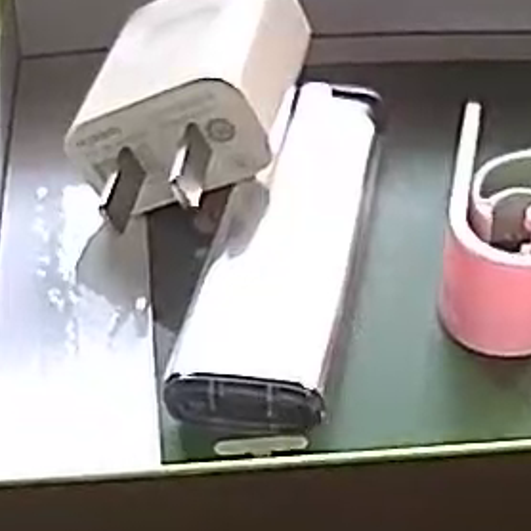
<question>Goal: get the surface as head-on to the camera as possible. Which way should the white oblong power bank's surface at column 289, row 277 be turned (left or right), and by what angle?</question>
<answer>0 deg.</answer>
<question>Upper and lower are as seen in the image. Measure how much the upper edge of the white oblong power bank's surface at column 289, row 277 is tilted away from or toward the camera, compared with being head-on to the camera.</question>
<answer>Away by 50 deg.</answer>
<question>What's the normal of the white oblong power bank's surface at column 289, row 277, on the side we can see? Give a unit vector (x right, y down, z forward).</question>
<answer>[-0.01, -0.77, -0.64]</answer>
